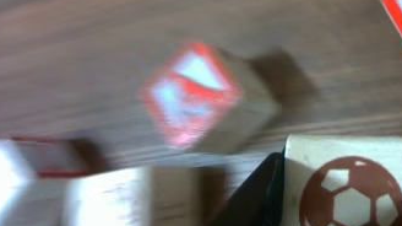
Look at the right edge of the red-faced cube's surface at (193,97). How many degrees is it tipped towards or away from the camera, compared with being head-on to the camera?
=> towards by 38 degrees
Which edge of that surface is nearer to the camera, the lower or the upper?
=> lower
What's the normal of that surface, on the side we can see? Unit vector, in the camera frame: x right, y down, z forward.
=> x=-0.60, y=-0.13, z=-0.79
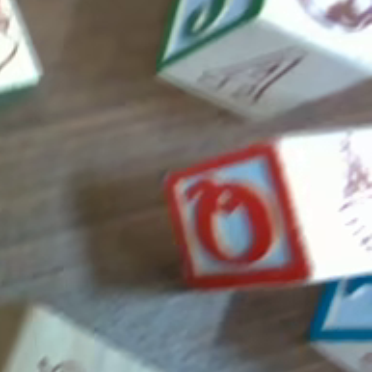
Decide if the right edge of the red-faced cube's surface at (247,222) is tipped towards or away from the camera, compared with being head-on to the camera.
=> towards
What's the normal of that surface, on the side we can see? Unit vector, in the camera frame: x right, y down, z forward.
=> x=-0.71, y=0.06, z=-0.70
